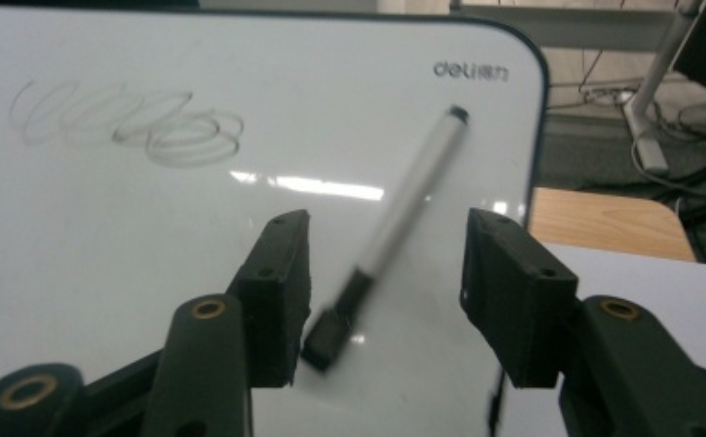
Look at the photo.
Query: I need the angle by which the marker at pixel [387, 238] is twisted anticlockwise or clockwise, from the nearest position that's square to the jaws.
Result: 31° clockwise
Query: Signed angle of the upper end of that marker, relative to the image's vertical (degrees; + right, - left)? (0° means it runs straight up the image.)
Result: 30
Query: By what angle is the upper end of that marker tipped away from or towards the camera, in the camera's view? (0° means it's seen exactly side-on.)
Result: 0°
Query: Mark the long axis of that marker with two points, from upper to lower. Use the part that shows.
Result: [461, 108] and [313, 368]
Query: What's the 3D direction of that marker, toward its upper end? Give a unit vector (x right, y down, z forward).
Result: [0.50, -0.87, -0.01]
